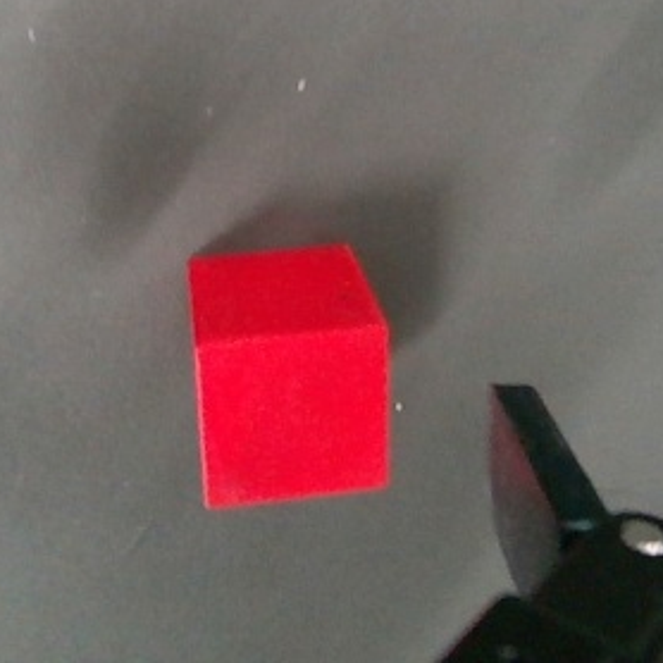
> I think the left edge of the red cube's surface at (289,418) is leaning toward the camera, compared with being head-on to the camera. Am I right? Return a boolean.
True
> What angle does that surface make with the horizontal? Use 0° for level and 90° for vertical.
3 degrees
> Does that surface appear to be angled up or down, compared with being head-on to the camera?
Down
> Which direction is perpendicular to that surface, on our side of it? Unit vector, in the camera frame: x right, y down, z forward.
[0.19, 0.45, -0.87]
